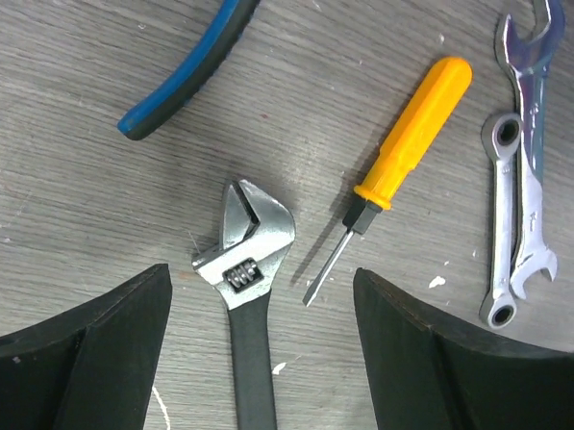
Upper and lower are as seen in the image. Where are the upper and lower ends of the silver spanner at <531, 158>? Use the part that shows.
<528, 2> and <534, 299>
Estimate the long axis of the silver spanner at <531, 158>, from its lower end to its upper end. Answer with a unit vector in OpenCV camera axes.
[-0.31, -0.85, -0.42]
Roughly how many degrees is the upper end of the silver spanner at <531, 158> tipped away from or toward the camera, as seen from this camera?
Toward by 27 degrees.
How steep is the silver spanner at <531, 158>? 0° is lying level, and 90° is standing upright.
0 degrees.
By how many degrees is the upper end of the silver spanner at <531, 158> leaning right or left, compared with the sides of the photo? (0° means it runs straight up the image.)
Left by 1 degree.
